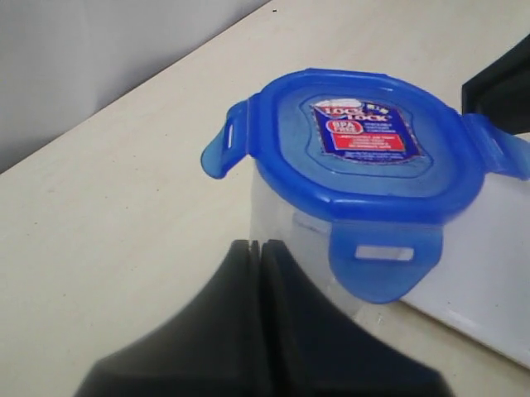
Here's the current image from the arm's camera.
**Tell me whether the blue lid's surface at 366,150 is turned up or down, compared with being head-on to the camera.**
Up

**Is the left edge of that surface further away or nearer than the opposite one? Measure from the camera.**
Nearer

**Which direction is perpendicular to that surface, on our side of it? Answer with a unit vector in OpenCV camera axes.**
x=0.08, y=-0.67, z=-0.74

